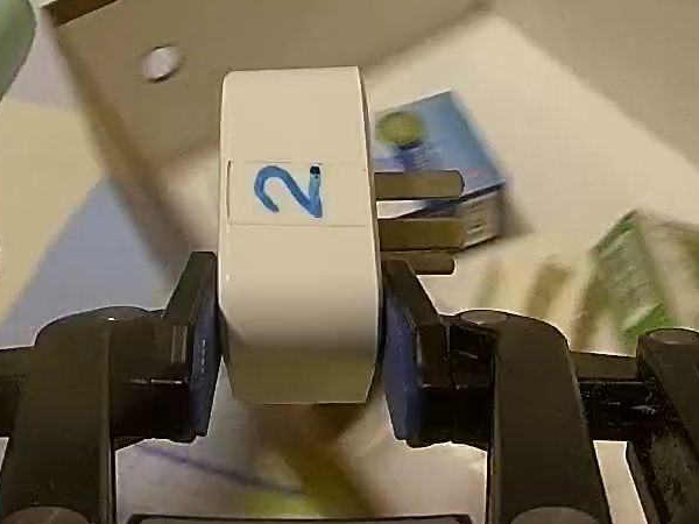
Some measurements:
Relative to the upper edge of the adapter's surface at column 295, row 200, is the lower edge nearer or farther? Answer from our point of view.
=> Nearer.
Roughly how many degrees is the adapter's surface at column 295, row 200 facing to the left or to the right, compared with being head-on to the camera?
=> Left by 3°.
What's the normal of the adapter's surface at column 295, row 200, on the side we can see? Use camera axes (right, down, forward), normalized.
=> [0.00, -0.41, -0.91]
